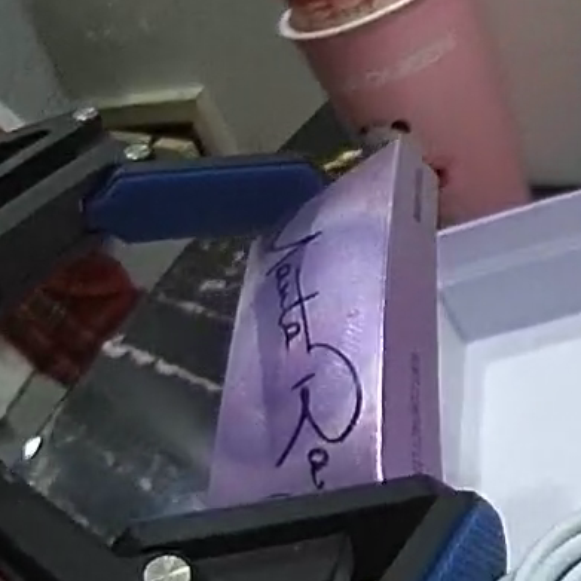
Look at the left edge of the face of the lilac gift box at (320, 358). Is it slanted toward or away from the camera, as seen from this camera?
Away from the camera
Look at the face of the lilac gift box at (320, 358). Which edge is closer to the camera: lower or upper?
The lower edge
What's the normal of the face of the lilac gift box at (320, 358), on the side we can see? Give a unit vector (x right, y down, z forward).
[-0.70, -0.54, -0.46]
